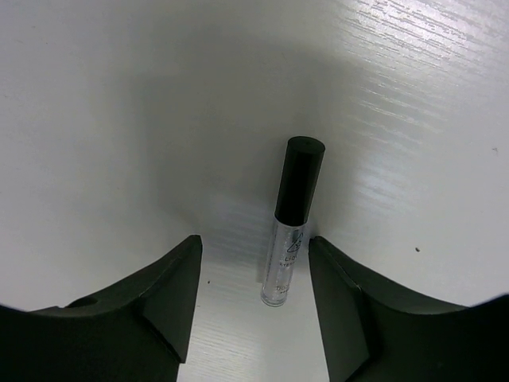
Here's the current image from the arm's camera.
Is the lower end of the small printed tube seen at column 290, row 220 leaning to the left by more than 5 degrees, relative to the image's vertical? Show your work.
Ends: lower column 270, row 306; upper column 309, row 137
Result: yes

